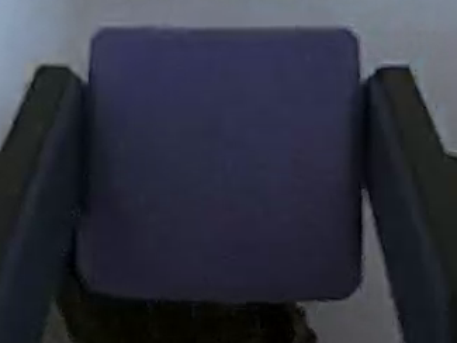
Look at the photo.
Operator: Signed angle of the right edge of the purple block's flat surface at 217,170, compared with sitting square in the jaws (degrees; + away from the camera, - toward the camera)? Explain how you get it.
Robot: Normal (right, down, forward): (-0.08, 0.15, -0.99)
Line between the fingertips: (1.00, 0.00, 0.02)
Result: -6
